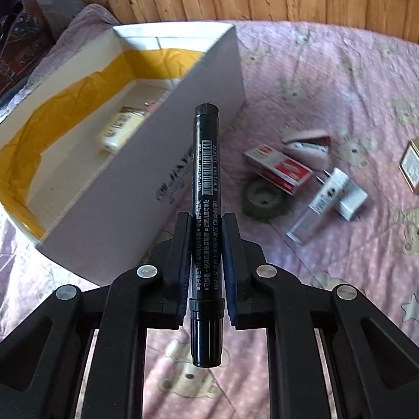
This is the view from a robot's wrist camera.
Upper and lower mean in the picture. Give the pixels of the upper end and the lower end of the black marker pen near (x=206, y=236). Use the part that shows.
(x=205, y=103) and (x=207, y=367)
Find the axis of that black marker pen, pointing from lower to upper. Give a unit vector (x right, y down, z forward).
x=-0.01, y=-0.97, z=0.26
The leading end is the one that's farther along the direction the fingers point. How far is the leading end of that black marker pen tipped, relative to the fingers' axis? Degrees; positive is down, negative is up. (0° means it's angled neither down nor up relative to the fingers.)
-48
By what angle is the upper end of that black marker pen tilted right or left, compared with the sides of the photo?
0 deg
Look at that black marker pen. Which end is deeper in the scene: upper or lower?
upper
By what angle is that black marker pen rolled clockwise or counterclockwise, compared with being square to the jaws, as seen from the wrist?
1 deg counterclockwise
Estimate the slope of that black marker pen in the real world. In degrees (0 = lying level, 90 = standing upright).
14 deg
